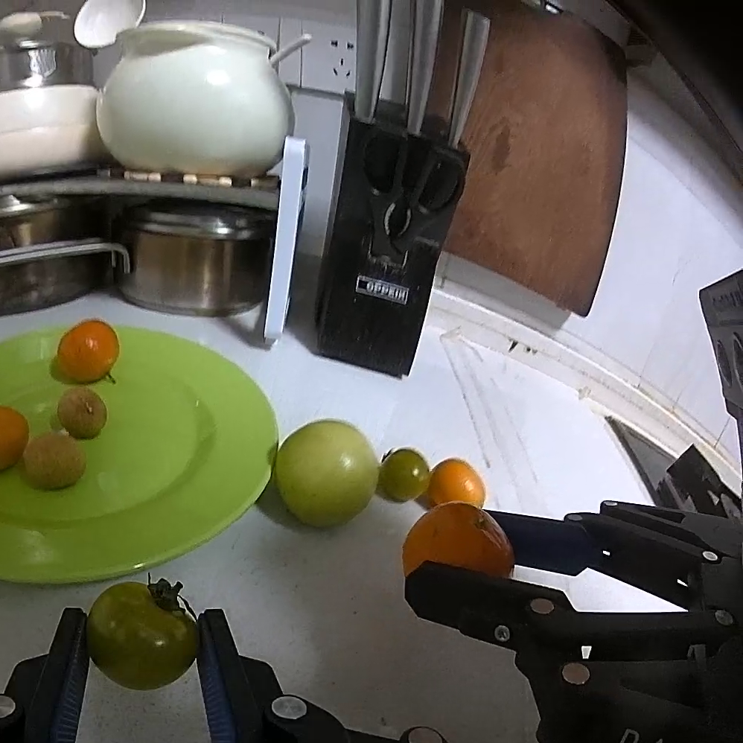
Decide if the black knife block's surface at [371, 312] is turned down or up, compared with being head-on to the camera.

down

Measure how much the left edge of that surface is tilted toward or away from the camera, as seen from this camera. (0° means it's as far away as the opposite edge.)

7 degrees toward

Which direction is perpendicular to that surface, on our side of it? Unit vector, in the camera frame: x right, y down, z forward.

[0.11, 0.31, -0.94]

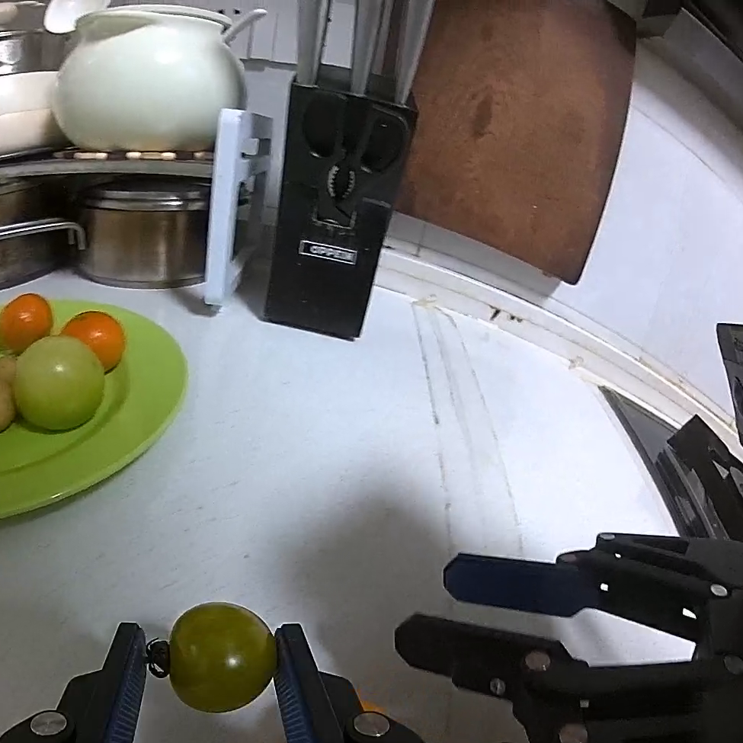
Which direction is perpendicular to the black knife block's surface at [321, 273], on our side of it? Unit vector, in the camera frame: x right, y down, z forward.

[0.07, 0.35, -0.94]

